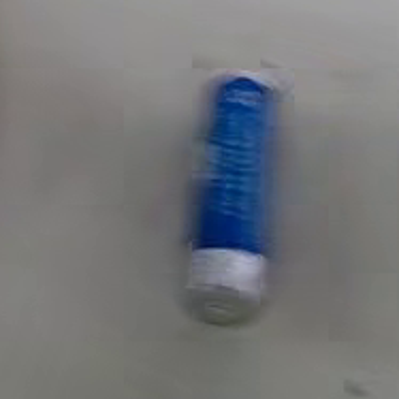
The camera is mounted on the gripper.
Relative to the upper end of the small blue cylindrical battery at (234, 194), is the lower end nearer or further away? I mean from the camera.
nearer
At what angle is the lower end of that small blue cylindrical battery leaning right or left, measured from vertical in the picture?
left by 6°
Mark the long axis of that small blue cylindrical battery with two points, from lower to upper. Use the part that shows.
(221, 323) and (247, 71)
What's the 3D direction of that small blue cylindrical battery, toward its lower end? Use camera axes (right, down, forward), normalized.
[-0.12, 0.88, -0.47]
